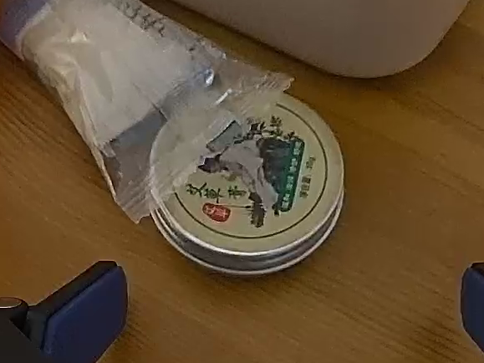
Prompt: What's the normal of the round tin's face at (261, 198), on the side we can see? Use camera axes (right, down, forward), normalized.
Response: (0.04, -0.35, -0.94)

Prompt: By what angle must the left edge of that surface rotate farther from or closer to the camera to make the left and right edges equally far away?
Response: turn it farther from the camera by 4 deg

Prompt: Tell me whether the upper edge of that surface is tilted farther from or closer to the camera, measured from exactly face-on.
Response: farther

